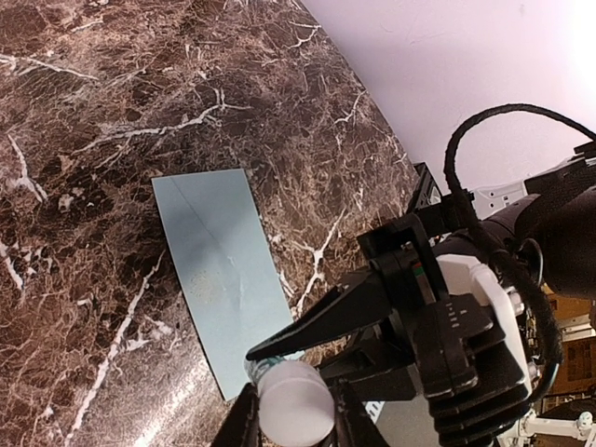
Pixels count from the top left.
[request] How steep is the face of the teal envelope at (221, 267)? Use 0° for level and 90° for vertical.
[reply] 1°
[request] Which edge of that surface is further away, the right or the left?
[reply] right
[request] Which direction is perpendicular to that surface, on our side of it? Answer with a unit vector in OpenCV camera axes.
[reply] (0.68, -0.26, -0.69)
